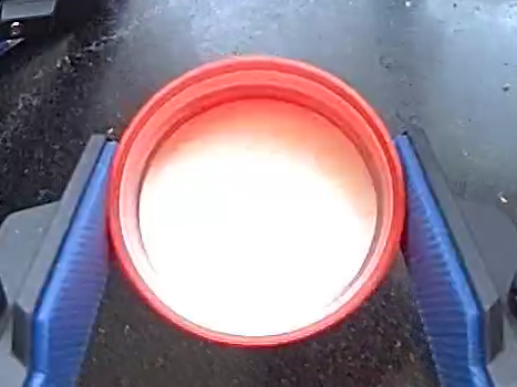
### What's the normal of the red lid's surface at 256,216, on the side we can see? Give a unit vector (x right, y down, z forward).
[-0.01, -0.27, -0.96]

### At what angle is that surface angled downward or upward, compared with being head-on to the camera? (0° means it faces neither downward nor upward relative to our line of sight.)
14 deg upward

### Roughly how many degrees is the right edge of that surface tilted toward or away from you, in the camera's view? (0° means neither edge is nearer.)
1 deg toward me

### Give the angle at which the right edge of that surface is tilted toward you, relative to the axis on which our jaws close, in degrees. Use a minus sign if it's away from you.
1

